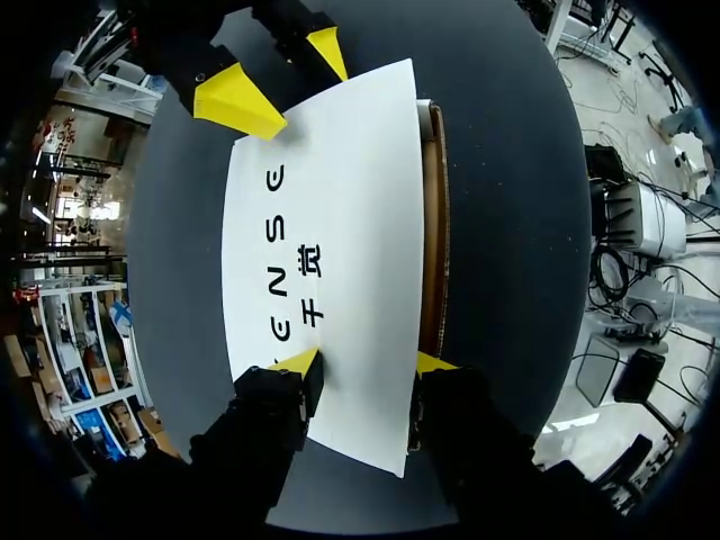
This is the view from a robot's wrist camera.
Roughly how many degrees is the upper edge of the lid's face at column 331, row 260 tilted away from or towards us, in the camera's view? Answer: Towards by 3 degrees.
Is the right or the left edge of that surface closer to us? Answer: Right.
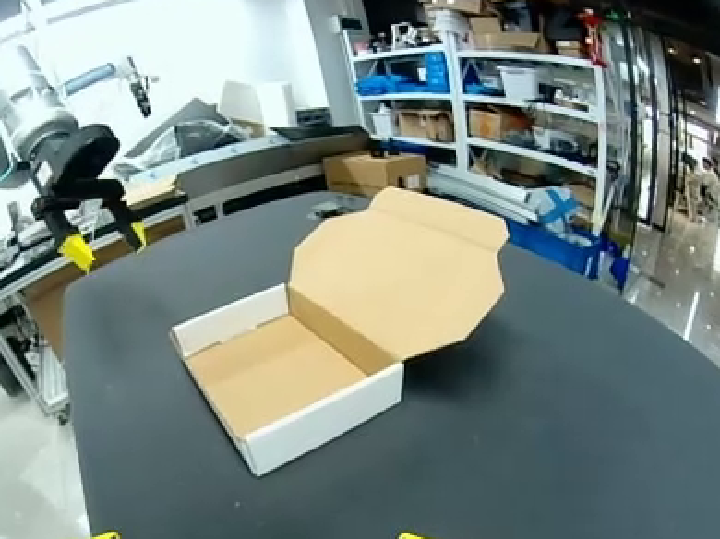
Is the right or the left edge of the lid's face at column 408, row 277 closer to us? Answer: Right.
